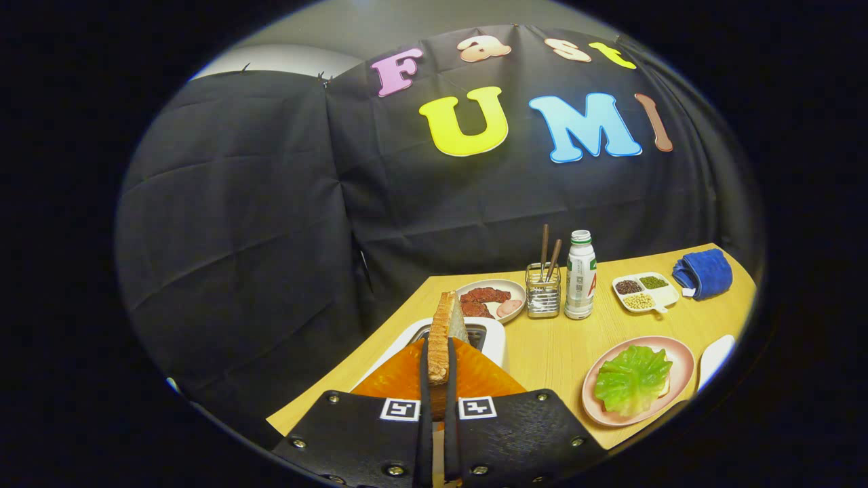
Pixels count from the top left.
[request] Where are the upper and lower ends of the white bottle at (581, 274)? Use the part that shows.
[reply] (580, 230) and (577, 319)
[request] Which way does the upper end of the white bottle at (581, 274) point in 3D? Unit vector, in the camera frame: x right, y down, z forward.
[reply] (-0.19, -0.97, -0.16)
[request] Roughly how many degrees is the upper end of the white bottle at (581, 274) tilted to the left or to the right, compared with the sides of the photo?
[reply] 2 degrees right
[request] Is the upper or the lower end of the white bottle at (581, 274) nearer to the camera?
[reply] upper
